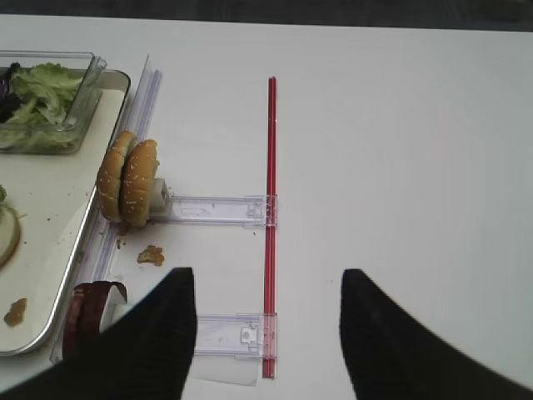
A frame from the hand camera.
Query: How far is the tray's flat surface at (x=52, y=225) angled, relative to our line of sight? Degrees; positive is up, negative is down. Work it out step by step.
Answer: Normal (right, down, forward): (0.04, -0.59, -0.81)
Result: 35
